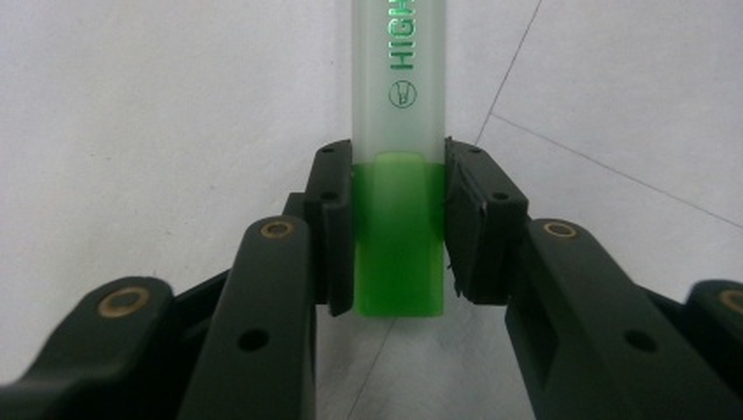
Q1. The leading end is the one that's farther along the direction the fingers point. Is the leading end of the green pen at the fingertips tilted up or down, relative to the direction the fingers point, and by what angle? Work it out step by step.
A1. Ends: upper x=399, y=0; lower x=397, y=317
Axis, lower to upper (right, down, forward): (0.01, -1.00, -0.02)
Fingers: (0.00, -0.30, 0.95)
Result: up by 74 degrees

